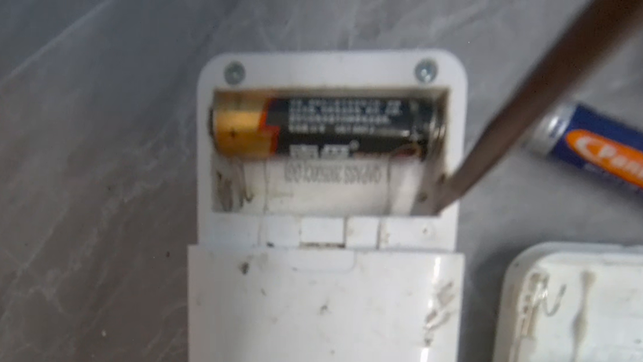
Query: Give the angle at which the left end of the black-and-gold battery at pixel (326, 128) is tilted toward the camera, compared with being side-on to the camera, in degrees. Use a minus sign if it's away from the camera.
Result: -2
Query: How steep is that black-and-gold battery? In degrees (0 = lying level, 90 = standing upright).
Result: 13°
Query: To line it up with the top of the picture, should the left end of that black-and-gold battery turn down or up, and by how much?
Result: turn it down by 1°
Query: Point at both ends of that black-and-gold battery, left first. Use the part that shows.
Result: (211, 127) and (442, 129)
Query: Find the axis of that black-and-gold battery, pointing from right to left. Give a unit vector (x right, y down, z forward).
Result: [-1.00, -0.02, 0.05]
